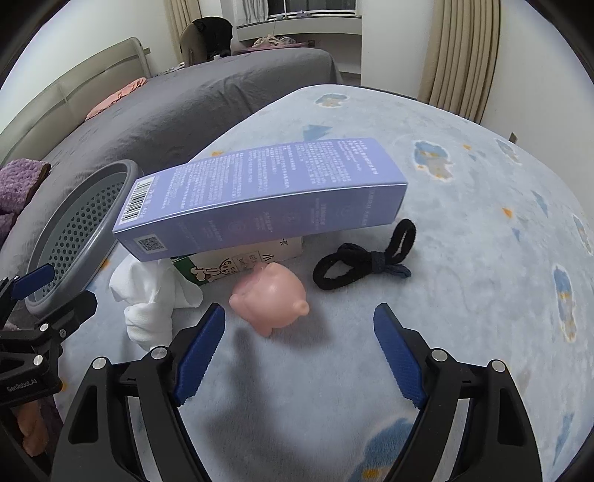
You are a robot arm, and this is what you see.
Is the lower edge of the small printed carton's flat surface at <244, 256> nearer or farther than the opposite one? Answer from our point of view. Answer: Farther.
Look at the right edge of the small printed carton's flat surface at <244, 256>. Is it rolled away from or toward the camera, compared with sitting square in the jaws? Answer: Away.
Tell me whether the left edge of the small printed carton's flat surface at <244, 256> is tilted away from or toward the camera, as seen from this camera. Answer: Toward.
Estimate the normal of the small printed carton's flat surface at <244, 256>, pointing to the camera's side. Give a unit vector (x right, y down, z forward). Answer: (0.29, 0.79, -0.53)
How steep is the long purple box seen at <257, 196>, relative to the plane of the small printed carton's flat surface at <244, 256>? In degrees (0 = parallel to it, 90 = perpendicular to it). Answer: 7 deg.
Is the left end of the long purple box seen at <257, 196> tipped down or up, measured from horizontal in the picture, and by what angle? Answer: 11 deg down.
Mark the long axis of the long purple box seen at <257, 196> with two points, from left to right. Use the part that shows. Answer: <112, 233> and <406, 178>
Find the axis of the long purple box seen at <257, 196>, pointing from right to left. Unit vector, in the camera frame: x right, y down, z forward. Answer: (-0.98, 0.17, -0.06)
